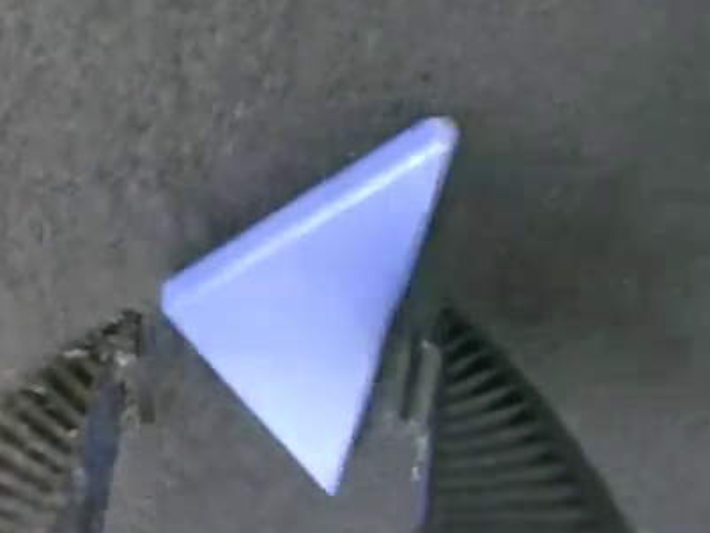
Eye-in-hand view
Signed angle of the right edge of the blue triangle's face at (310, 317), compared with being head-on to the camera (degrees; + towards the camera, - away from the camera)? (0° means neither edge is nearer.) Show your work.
Normal (right, down, forward): (0.13, 0.47, -0.87)
Result: -6
